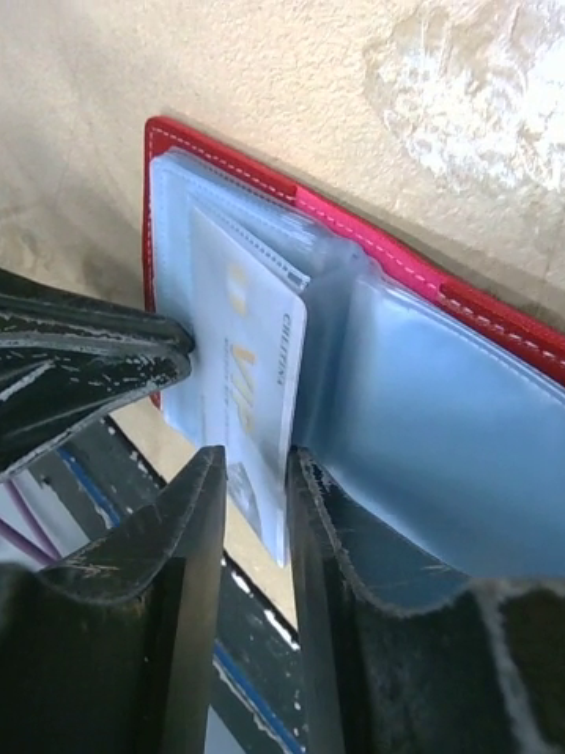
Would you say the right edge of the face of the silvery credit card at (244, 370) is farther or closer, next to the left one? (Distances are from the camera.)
closer
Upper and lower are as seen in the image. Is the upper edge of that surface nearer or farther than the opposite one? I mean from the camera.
nearer
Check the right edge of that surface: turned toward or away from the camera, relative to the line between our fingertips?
toward
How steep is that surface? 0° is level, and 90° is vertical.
12°
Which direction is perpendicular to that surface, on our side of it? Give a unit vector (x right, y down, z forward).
[-0.85, 0.27, -0.46]
